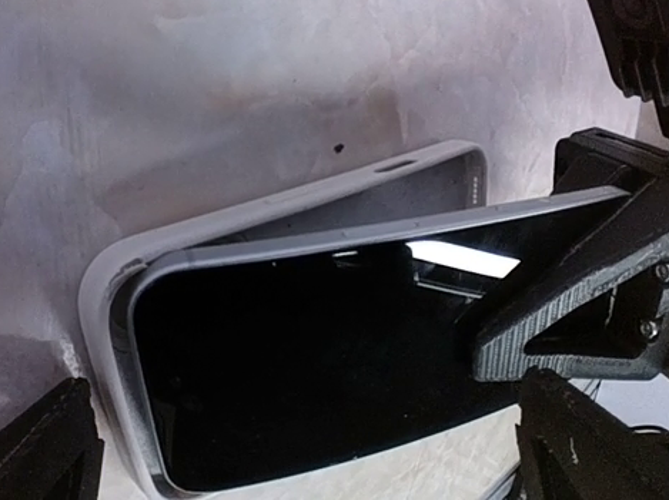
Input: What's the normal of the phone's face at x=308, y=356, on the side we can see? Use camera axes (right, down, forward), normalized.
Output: (0.36, 0.39, -0.85)
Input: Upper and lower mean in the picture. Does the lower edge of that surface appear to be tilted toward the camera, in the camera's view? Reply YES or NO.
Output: NO
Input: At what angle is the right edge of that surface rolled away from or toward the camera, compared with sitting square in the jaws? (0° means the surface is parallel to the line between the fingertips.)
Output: 17° away
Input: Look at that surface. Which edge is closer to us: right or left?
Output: left
